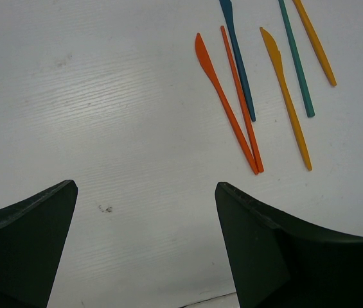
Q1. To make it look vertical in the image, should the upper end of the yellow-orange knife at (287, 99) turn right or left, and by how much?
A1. turn it 17 deg right

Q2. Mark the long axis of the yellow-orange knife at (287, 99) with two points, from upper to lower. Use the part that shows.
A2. (265, 25) and (309, 170)

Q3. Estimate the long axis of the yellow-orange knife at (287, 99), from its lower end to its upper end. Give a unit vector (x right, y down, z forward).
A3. x=-0.28, y=-0.96, z=0.00

